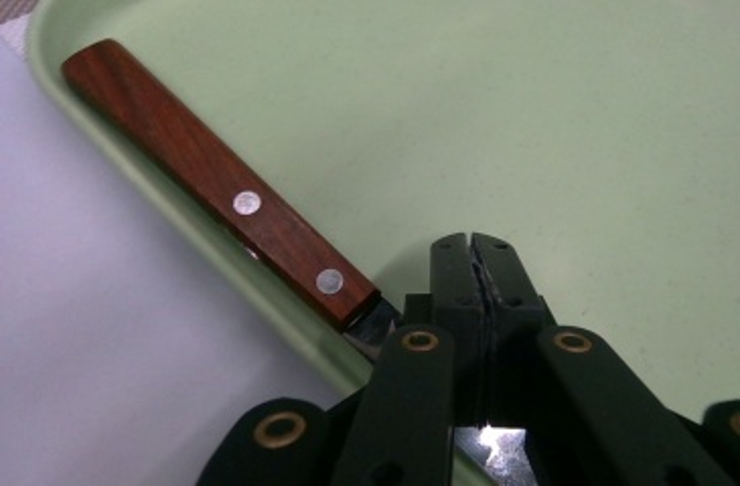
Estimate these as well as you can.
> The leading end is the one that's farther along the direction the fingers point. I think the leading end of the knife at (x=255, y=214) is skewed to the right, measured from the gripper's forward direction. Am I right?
No.
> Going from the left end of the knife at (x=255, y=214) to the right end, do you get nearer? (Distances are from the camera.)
Yes.
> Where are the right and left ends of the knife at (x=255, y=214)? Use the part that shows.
(x=391, y=340) and (x=79, y=50)
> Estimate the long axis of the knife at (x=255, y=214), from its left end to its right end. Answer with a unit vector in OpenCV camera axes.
(0.72, 0.66, -0.20)
